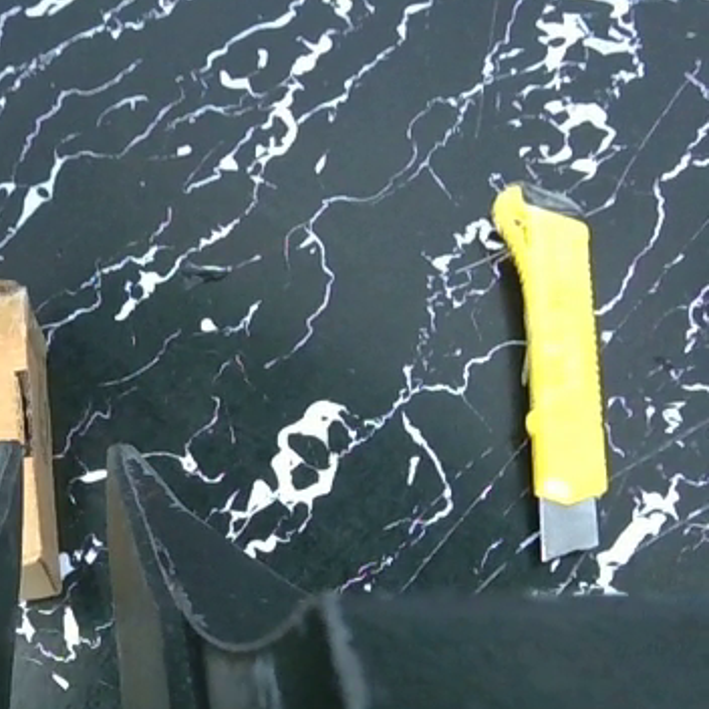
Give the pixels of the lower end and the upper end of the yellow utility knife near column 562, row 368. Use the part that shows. column 579, row 561 and column 543, row 178
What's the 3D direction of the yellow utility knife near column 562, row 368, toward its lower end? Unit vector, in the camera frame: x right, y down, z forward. (-0.02, 0.90, -0.44)
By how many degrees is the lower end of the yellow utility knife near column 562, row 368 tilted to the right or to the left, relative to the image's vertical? 5° right
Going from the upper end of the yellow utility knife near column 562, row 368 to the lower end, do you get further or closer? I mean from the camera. closer
